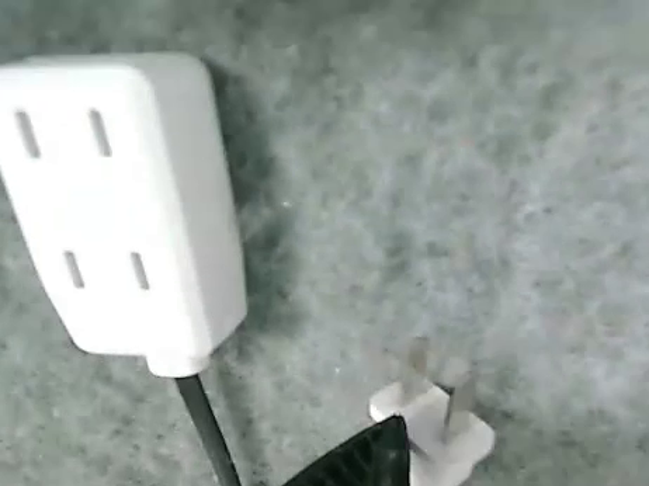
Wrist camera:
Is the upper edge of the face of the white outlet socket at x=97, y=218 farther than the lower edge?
no
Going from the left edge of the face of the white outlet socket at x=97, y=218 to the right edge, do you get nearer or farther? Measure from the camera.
nearer
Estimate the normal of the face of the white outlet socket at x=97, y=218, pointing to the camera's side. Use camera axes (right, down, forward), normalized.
x=-0.23, y=0.35, z=-0.91
